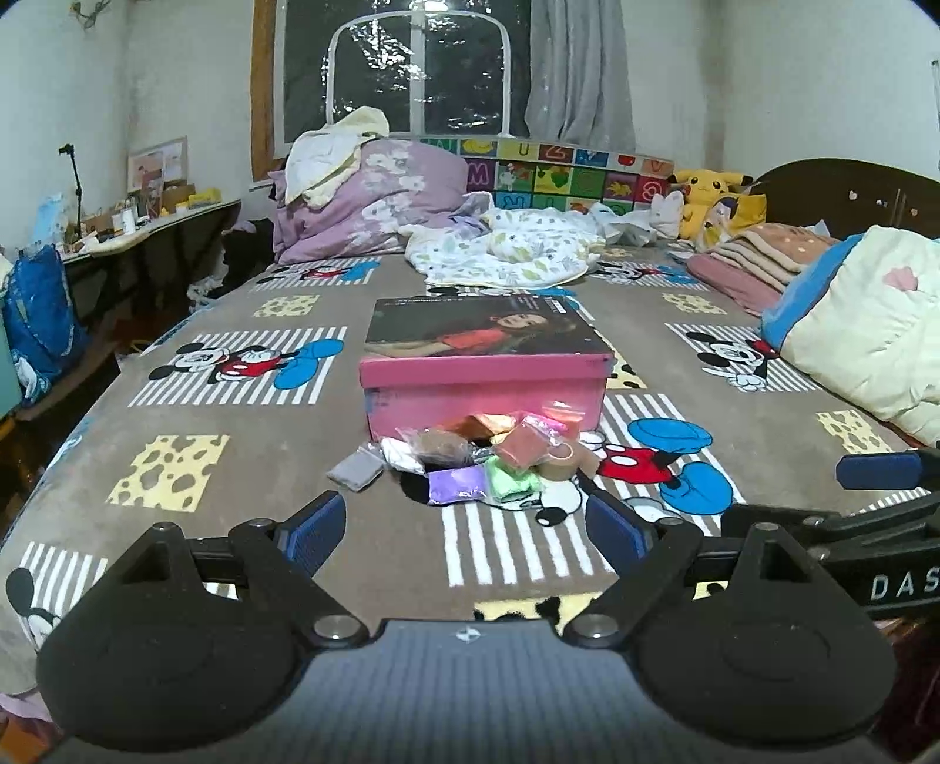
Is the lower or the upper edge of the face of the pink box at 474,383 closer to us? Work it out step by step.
Normal (right, down, forward): x=0.13, y=0.45, z=-0.88
Result: Upper.
